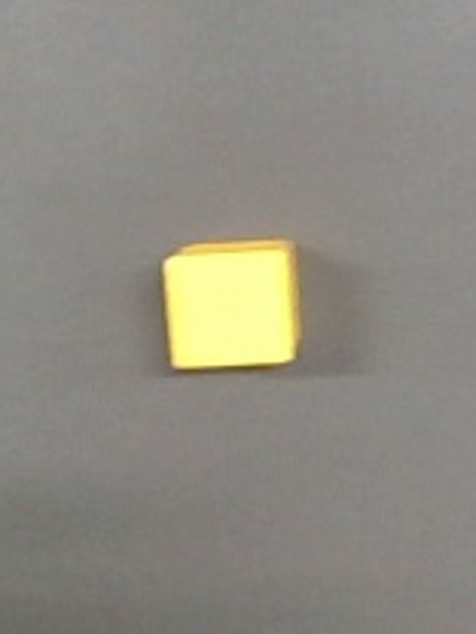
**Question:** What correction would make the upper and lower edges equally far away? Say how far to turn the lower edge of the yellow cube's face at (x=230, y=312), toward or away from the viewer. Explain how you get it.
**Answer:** Normal (right, down, forward): (-0.01, 0.12, -0.99)
Result: turn it 7° toward the viewer

